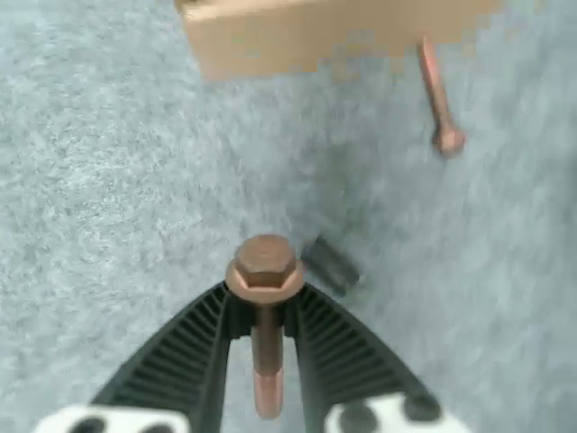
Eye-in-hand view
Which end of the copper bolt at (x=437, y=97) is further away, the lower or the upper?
Upper
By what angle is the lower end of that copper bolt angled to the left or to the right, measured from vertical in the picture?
14° right
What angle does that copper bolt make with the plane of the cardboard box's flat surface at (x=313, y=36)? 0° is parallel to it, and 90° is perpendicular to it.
84°
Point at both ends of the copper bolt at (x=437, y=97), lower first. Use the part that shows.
(x=451, y=154) and (x=423, y=38)
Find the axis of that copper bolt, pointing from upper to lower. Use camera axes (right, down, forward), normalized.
x=0.14, y=0.96, z=-0.23
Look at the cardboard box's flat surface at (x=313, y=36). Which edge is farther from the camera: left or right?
Right
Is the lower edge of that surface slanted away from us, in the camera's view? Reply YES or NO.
YES
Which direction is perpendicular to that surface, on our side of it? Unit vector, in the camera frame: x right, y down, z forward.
x=0.21, y=0.97, z=-0.15
